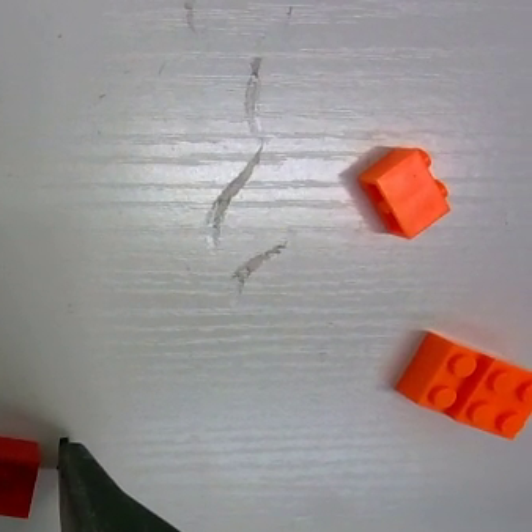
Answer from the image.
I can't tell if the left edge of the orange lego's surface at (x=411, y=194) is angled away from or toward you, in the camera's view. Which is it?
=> Toward me.
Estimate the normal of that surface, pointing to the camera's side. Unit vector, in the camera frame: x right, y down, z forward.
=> x=0.35, y=0.20, z=-0.92
